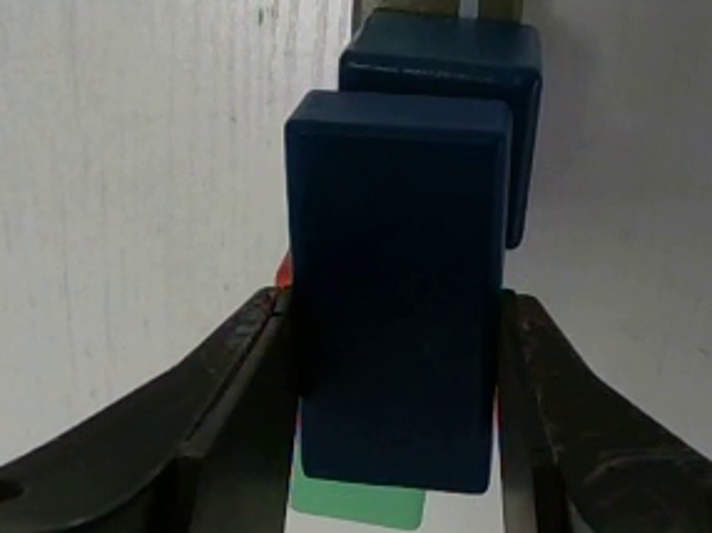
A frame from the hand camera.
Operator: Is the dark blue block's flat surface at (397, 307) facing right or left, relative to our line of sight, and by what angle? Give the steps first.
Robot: Normal (right, down, forward): (-0.18, 0.47, -0.86)
Result: Left by 9 degrees.
